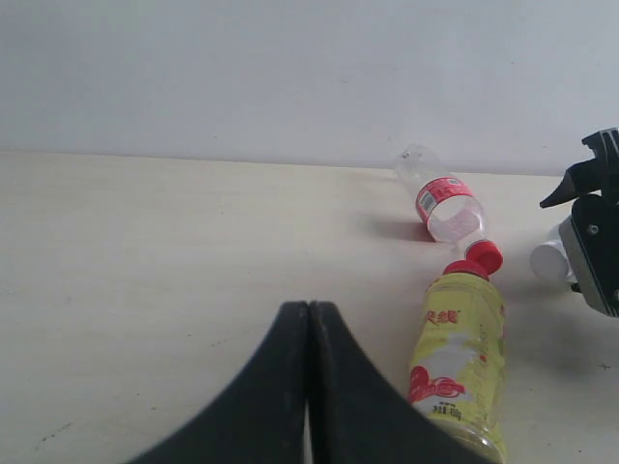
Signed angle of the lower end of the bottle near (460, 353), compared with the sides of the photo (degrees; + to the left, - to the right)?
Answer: 2
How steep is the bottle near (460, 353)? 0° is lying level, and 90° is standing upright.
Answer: 1 degree.
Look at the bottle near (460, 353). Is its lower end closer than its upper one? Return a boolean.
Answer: True
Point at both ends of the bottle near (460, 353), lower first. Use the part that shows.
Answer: (457, 457) and (463, 260)
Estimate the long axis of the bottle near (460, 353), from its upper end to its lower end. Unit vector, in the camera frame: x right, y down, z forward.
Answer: x=-0.29, y=0.50, z=-0.82
